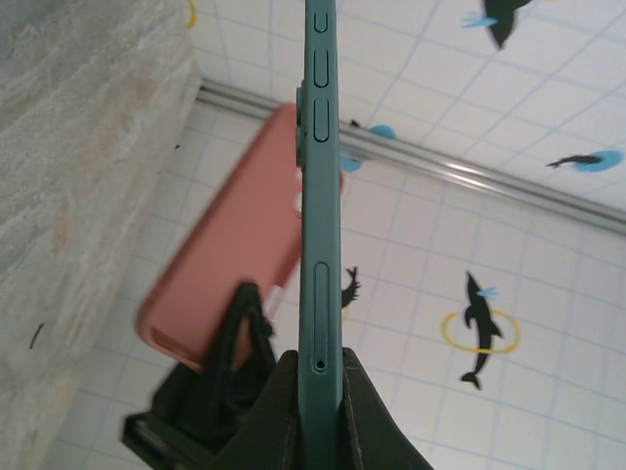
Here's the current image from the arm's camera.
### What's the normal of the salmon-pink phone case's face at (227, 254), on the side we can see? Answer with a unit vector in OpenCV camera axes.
(0.80, 0.22, -0.56)

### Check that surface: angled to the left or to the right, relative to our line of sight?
Right

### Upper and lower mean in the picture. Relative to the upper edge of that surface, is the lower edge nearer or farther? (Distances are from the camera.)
Farther

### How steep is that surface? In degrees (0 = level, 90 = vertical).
36 deg

